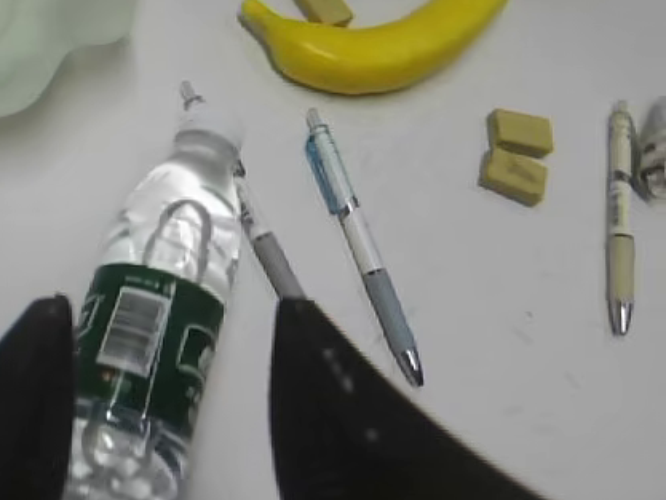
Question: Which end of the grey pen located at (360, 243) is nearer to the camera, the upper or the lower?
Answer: lower

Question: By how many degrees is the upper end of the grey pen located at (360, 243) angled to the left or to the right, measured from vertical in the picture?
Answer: left by 23 degrees

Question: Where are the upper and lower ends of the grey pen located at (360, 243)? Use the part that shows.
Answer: (305, 112) and (420, 385)

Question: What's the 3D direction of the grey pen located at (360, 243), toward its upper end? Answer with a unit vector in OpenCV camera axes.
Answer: x=-0.35, y=-0.92, z=0.20

